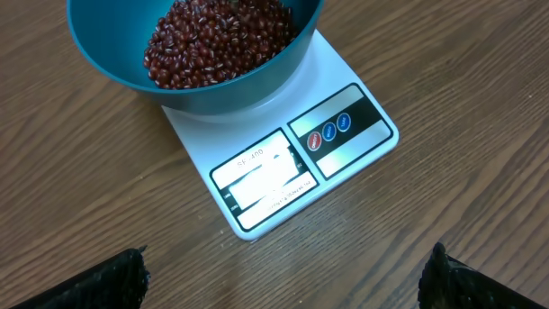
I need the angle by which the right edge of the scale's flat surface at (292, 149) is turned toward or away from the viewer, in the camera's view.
1° toward
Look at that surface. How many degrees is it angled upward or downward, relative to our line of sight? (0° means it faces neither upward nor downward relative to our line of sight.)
16° up
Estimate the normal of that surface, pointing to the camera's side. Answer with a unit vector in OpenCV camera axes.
(-0.07, -0.26, -0.96)
